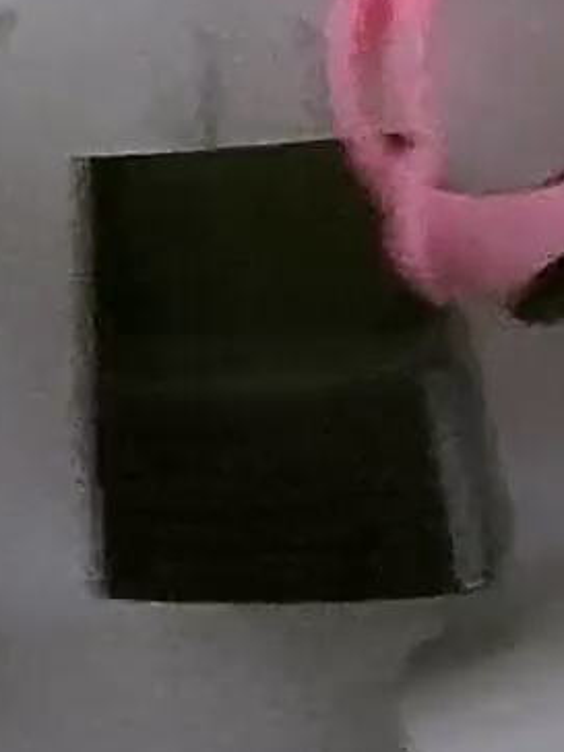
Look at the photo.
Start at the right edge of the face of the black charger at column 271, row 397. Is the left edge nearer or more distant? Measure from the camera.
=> More distant.
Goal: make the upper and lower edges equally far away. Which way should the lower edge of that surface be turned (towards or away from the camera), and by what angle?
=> Turn it towards the camera by 5°.
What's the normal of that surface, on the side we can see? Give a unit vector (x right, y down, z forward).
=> [-0.24, 0.06, -0.97]
